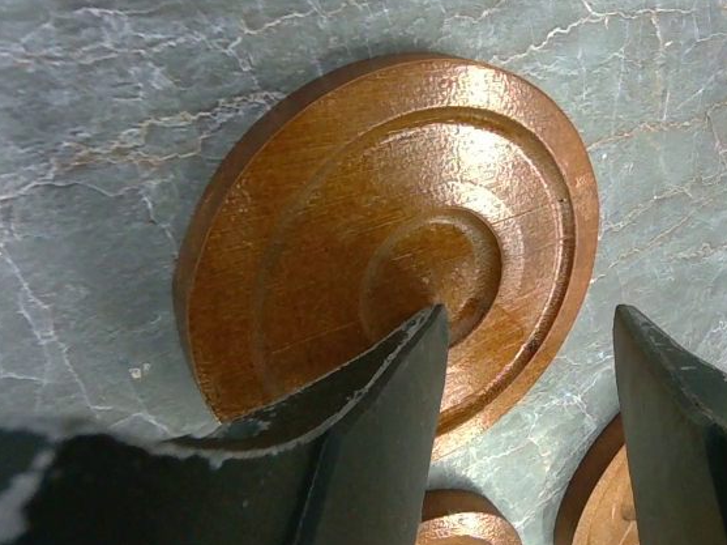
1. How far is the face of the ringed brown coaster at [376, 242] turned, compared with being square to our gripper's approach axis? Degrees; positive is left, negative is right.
-42
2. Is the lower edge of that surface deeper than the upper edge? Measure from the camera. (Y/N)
Y
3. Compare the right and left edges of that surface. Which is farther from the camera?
right
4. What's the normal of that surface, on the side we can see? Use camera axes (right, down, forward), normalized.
[0.42, 0.38, -0.82]
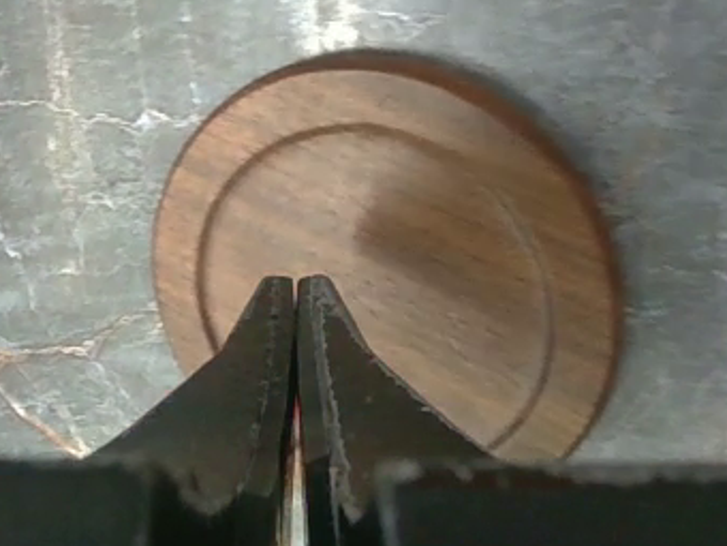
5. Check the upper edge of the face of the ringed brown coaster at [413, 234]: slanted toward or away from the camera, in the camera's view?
toward
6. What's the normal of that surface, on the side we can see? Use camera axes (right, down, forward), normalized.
[-0.33, 0.39, -0.86]
